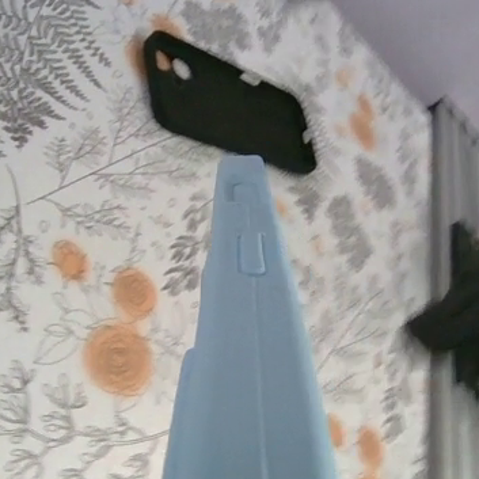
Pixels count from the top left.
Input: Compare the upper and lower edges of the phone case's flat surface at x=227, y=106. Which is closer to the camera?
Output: Lower
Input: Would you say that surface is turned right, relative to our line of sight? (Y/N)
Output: Y
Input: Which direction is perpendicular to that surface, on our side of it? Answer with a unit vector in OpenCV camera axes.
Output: [0.64, -0.43, -0.64]
